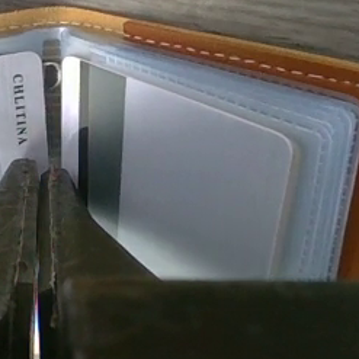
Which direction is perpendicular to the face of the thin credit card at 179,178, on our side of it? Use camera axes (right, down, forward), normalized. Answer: [-0.47, 0.37, -0.80]
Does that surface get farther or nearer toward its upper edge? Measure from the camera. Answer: nearer
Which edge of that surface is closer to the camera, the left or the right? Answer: the right edge
